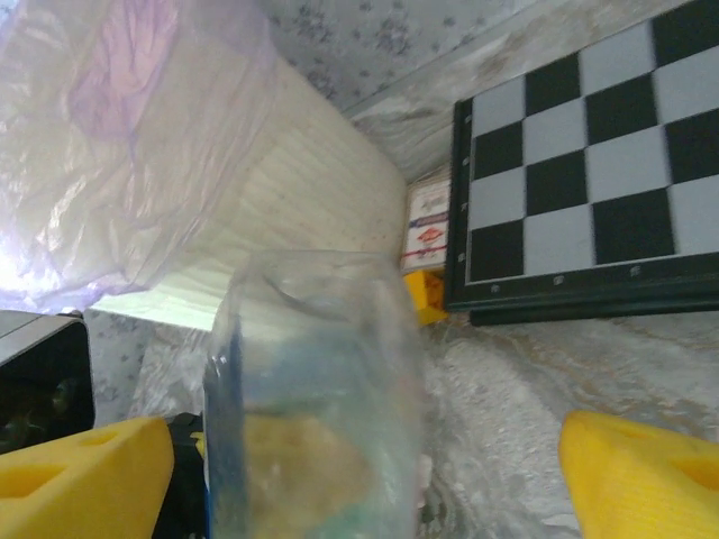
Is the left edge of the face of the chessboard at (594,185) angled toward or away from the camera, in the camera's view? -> Away
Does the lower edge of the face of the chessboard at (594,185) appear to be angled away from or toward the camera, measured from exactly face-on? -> Toward
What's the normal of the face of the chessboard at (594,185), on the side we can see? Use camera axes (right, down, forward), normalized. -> x=-0.66, y=-0.33, z=-0.67
